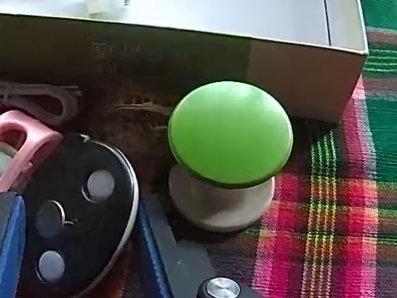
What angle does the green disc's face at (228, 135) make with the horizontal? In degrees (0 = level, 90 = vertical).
1°
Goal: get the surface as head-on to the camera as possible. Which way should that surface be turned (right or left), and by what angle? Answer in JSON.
{"turn": "left", "degrees": 6}
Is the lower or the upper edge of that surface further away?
Upper
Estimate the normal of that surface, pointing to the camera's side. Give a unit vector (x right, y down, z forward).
(0.03, -0.51, -0.86)
